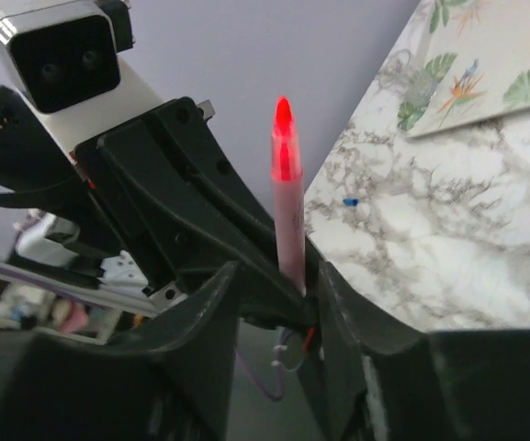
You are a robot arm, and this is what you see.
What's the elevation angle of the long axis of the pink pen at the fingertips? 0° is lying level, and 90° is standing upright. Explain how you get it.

Ends: lower (293, 294); upper (283, 97)
Axis, upper to lower (right, down, forward): x=0.08, y=0.69, z=0.72
Up: x=-0.84, y=-0.36, z=-0.40
Result: 37 degrees

